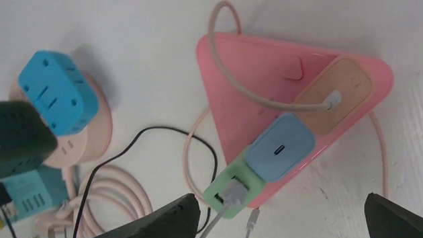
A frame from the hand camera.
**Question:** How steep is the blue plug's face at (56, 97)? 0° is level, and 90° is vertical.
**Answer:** 3°

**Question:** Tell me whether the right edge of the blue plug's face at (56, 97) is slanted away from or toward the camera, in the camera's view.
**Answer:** toward the camera

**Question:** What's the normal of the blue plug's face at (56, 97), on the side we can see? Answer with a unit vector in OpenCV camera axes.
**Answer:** x=-0.44, y=0.15, z=-0.88

